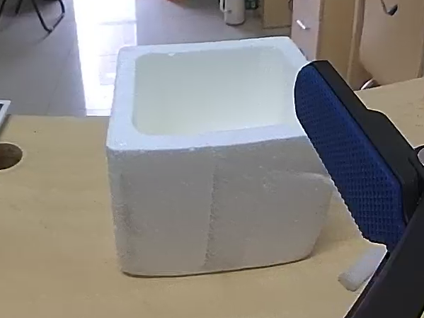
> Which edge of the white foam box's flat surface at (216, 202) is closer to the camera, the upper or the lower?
Upper
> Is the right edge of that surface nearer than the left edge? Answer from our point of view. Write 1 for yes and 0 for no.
0
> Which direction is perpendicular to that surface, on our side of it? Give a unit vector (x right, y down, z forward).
(0.12, 0.64, -0.76)
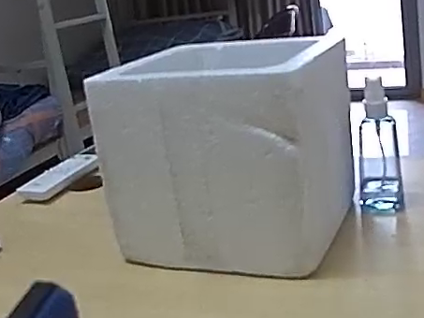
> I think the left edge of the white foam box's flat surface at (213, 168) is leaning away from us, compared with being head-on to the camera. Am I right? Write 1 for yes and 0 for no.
1
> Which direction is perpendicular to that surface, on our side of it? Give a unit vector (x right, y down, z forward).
(-0.40, 0.34, -0.85)
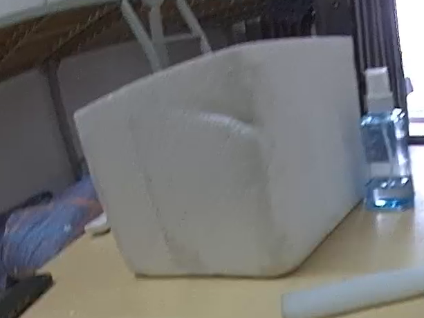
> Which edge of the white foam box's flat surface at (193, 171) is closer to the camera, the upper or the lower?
Upper
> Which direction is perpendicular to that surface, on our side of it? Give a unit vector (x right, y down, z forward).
(-0.58, 0.31, -0.75)
